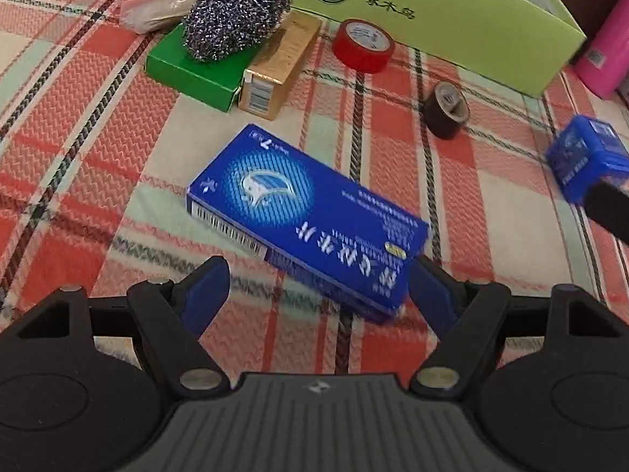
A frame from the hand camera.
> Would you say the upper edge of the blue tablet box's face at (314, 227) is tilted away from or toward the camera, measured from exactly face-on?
Away
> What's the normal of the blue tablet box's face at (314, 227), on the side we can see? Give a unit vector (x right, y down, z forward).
[0.25, -0.44, -0.86]
